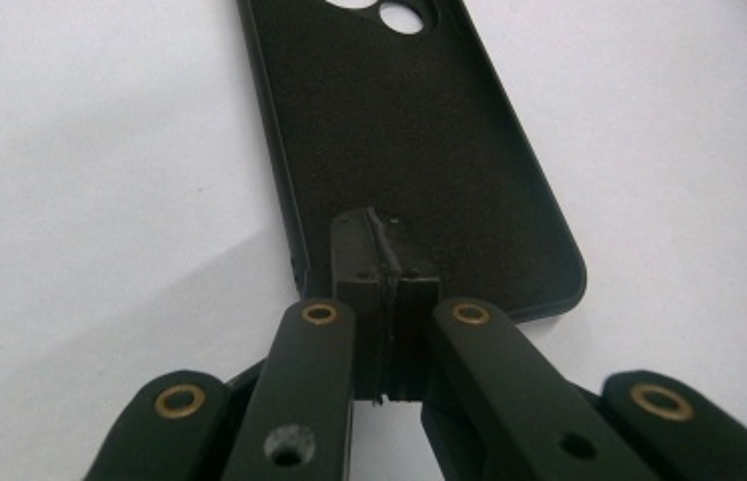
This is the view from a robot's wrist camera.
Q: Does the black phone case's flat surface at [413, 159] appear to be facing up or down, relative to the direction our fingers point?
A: Up.
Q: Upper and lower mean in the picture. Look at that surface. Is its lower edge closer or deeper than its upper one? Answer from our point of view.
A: Closer.
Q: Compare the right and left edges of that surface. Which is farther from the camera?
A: The right edge.
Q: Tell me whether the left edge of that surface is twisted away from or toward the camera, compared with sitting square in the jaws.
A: Toward the camera.
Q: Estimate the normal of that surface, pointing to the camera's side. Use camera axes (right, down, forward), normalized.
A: (0.28, -0.41, -0.87)
